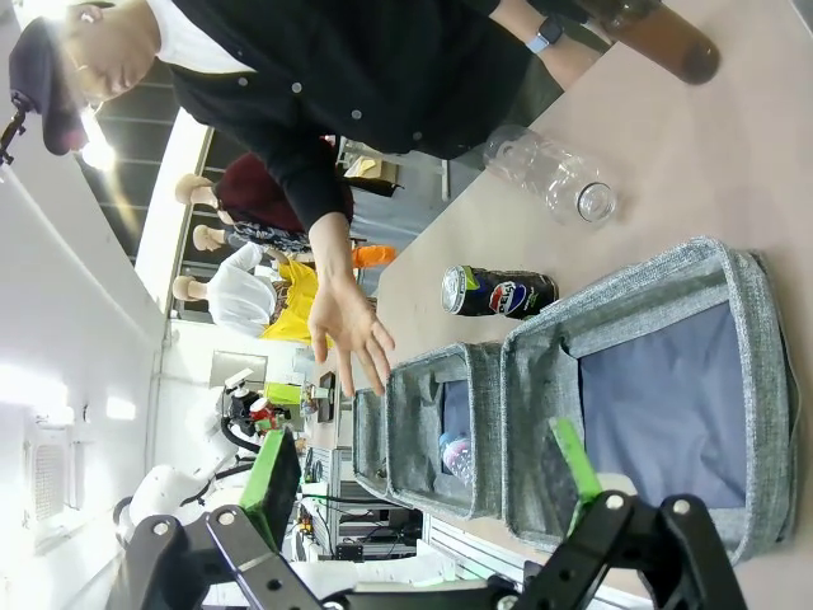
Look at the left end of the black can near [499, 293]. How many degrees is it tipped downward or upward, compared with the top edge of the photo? up by 3°
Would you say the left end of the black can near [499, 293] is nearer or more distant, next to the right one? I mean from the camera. nearer
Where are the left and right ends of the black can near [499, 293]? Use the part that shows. [442, 291] and [557, 297]
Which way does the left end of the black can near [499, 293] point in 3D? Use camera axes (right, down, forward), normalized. (-0.96, -0.03, -0.28)
